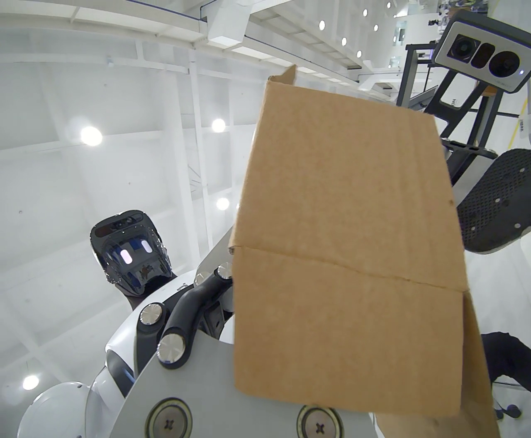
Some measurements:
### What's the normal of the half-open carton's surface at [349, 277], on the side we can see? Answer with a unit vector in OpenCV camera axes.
(0.06, -0.28, -0.96)

